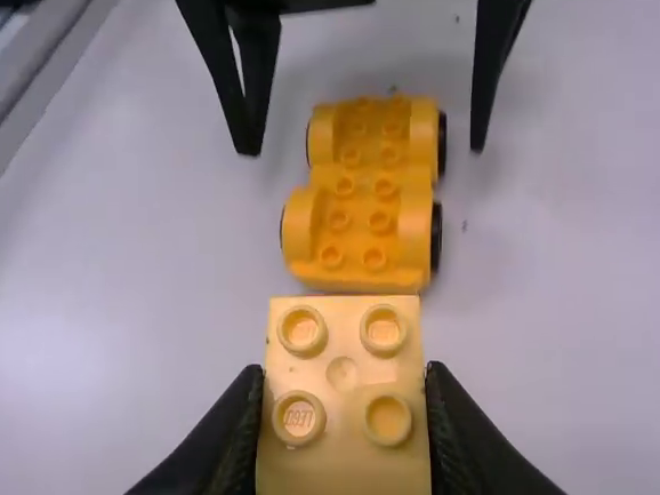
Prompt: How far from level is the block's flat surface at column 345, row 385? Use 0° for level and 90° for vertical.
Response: 11°.

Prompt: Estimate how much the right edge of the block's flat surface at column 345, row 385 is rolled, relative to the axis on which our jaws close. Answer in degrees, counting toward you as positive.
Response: 3

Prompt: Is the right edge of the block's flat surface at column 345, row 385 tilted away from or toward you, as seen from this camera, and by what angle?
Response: 4° toward.

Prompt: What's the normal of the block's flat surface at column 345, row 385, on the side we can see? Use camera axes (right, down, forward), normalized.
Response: [-0.09, -0.37, -0.92]

